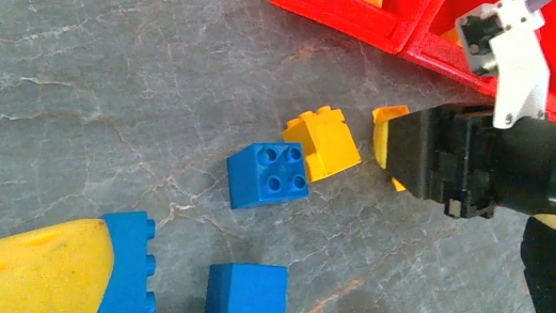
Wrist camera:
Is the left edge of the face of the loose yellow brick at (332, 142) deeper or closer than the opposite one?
closer

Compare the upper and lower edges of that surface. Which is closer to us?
lower

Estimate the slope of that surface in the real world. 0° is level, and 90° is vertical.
2°

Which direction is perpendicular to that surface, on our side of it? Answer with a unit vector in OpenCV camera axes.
(0.45, -0.22, -0.87)

